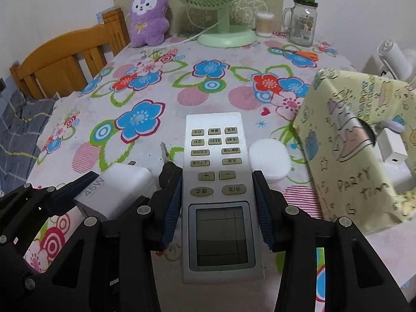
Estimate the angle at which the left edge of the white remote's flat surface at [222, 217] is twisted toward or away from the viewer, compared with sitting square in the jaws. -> Away by 6°
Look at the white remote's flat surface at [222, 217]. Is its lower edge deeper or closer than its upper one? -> Closer
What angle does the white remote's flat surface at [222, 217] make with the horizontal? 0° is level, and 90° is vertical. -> 4°
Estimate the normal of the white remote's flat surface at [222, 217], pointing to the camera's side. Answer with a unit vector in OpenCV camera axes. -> x=-0.14, y=-0.53, z=-0.84
